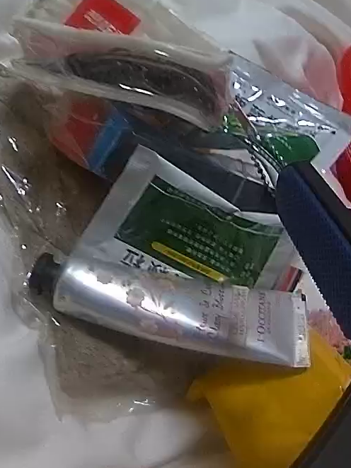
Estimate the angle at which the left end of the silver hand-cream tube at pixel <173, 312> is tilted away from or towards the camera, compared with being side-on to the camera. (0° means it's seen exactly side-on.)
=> towards by 5°
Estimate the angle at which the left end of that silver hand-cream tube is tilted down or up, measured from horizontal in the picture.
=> up by 13°
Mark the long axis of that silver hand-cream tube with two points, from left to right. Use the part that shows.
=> <32, 270> and <317, 334>
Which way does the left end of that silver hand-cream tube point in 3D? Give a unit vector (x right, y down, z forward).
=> (-0.97, -0.25, -0.04)
